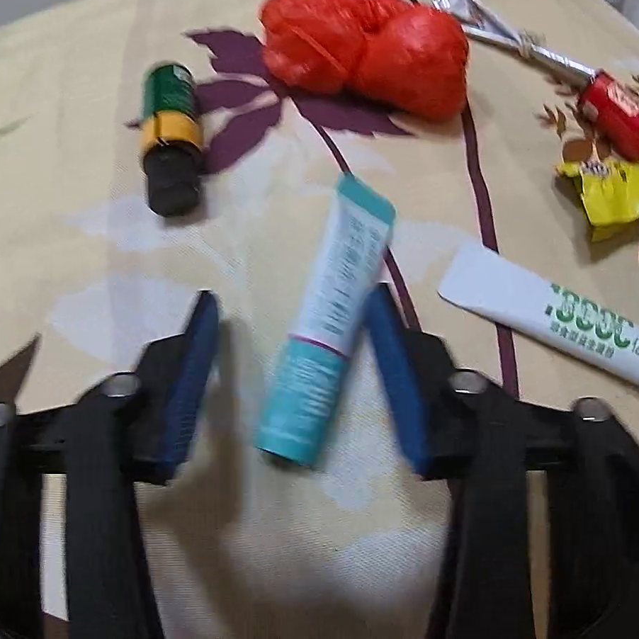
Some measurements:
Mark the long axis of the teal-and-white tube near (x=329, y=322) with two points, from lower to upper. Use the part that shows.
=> (x=280, y=461) and (x=373, y=181)
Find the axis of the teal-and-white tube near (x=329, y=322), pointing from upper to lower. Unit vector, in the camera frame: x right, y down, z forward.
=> (-0.29, 0.86, -0.43)
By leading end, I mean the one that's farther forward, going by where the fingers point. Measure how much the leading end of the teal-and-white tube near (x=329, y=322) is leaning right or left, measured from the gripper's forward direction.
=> 22 degrees right
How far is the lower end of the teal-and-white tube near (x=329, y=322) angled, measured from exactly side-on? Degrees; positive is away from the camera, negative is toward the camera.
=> -29
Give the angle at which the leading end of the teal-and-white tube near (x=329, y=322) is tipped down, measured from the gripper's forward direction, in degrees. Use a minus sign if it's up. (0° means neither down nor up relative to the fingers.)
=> -33
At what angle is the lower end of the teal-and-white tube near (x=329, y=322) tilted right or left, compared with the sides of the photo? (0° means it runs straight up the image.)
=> 18 degrees left
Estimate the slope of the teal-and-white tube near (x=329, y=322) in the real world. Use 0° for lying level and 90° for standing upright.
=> 5 degrees
